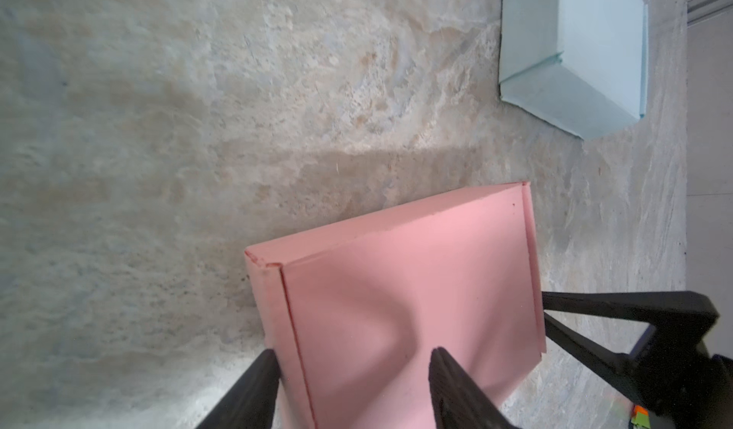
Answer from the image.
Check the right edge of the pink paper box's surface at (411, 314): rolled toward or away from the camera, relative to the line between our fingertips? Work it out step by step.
Normal (right, down, forward): [0.54, -0.02, -0.84]
Line between the fingertips: [1.00, 0.00, 0.06]
Result: away from the camera
